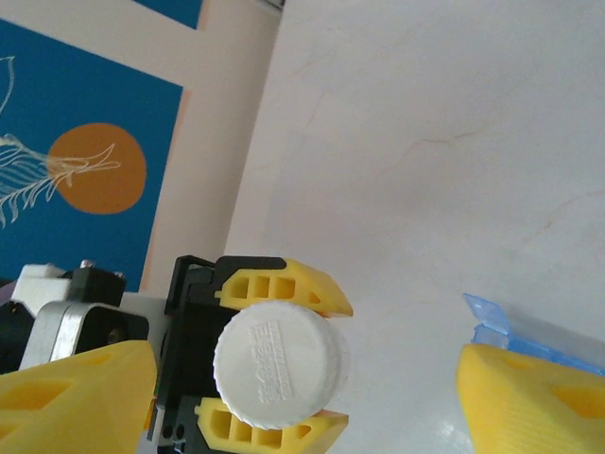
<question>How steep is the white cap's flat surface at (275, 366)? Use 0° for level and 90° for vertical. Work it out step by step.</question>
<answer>Normal (right, down, forward): [-0.16, -0.32, -0.93]
Up: [-0.80, -0.16, -0.58]
Result: 43°</answer>
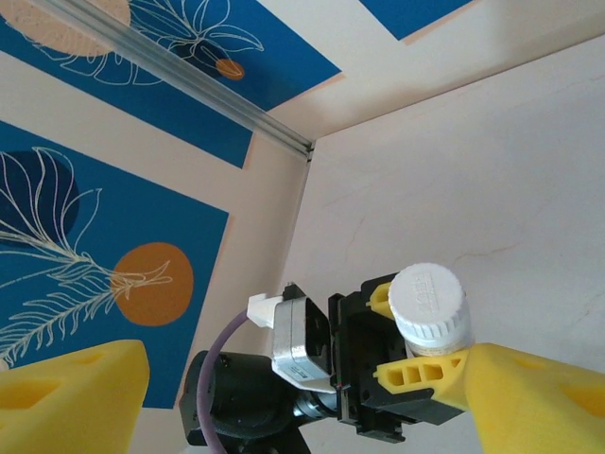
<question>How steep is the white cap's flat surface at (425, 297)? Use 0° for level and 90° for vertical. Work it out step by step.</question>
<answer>Normal (right, down, forward): [-0.34, -0.58, -0.75]
Up: [-0.75, -0.34, -0.57]
Result: 29°</answer>
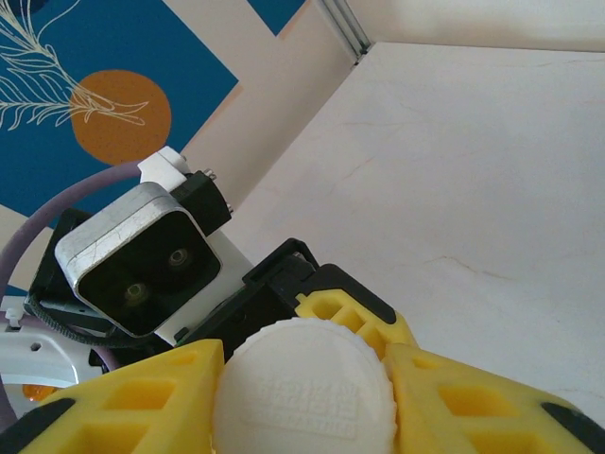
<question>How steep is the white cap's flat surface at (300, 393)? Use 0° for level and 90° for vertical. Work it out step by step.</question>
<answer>Normal (right, down, forward): [-0.12, -0.54, -0.84]
Up: [-0.58, -0.49, -0.65]
Result: 29°</answer>
